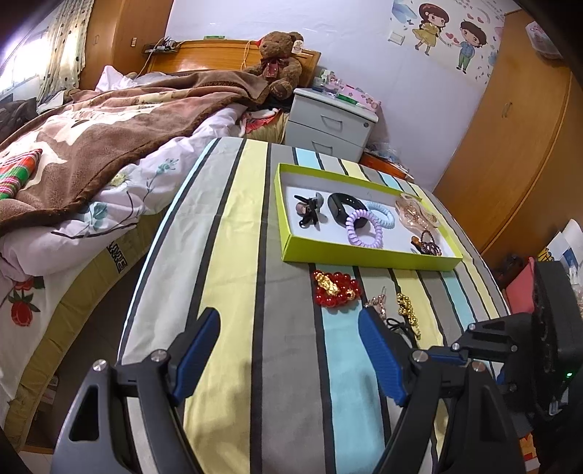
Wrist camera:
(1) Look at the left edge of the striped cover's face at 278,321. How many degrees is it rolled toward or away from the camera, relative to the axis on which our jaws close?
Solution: 14° toward the camera
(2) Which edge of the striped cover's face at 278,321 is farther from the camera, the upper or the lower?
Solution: the upper edge
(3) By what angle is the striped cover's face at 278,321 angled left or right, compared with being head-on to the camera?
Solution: 13° right
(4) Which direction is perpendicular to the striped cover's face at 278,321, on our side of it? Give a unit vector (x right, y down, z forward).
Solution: x=0.26, y=-0.70, z=-0.66
